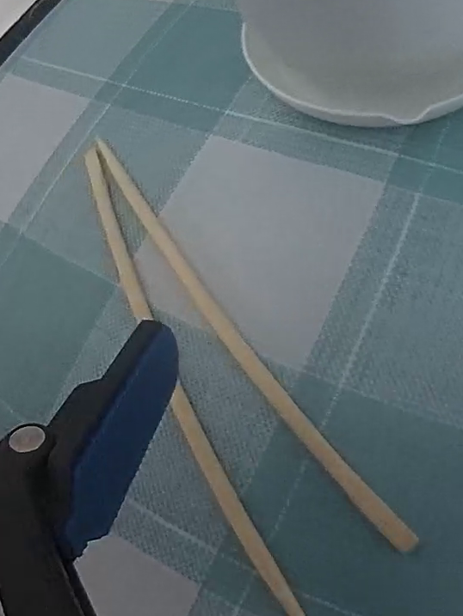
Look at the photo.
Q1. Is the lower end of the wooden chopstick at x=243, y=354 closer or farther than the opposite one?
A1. closer

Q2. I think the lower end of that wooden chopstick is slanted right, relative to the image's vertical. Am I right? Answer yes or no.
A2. yes

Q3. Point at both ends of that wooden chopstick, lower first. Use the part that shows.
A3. x=412, y=549 and x=99, y=139

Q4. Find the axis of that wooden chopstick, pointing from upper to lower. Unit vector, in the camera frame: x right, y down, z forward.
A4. (0.53, 0.71, -0.46)

